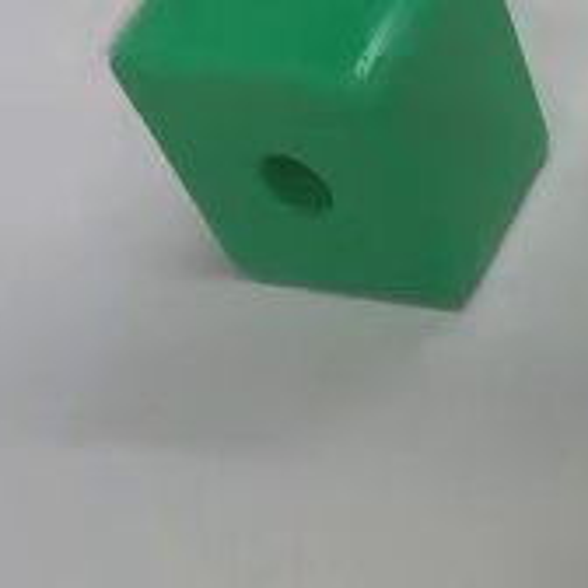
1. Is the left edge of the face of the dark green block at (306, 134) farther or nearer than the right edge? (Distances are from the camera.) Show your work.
Normal (right, down, forward): x=-0.32, y=0.70, z=-0.64
Result: farther
